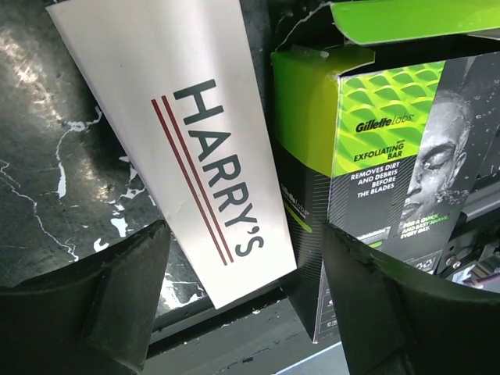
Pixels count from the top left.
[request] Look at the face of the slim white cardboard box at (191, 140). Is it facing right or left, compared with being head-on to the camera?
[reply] right
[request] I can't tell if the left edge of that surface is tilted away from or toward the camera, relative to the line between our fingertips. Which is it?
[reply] toward
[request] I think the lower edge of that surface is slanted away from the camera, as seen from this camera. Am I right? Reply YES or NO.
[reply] YES
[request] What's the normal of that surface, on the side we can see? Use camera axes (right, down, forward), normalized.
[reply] (0.35, 0.48, -0.80)
